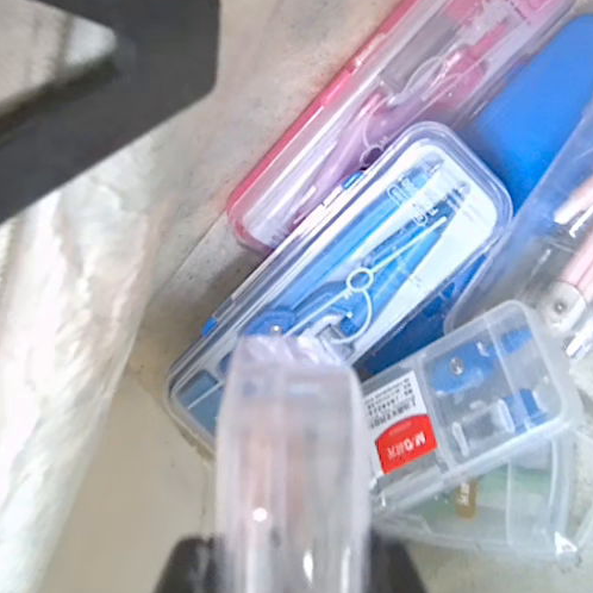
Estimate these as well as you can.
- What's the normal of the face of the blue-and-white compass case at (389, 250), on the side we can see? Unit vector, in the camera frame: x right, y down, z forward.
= x=-0.30, y=0.25, z=-0.92
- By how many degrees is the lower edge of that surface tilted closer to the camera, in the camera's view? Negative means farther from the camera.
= -12
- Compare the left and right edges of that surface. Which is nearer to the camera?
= The right edge.
